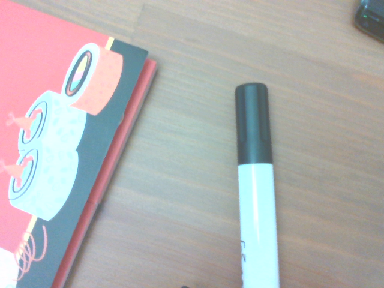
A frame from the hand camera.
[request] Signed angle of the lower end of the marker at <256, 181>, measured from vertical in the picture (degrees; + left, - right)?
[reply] -4
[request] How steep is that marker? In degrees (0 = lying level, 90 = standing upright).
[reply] 1 degree
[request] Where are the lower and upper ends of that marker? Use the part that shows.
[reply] <264, 287> and <250, 83>
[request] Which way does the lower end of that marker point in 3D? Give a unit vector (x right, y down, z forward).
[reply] x=0.04, y=0.99, z=-0.12
